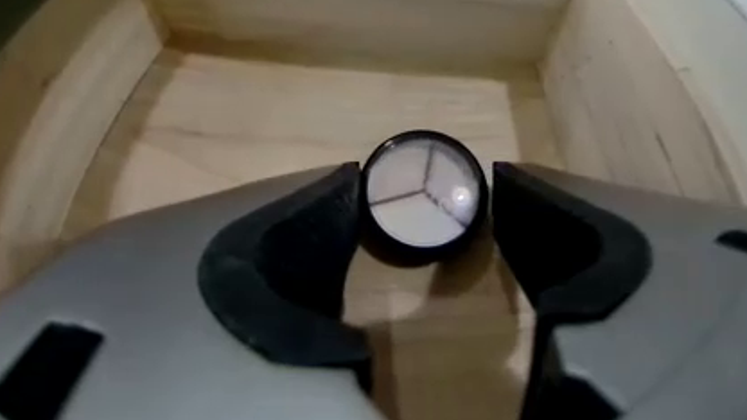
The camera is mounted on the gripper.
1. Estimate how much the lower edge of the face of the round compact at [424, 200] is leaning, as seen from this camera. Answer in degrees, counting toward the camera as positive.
11
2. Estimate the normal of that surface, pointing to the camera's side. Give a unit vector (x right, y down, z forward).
(-0.09, -0.16, -0.98)
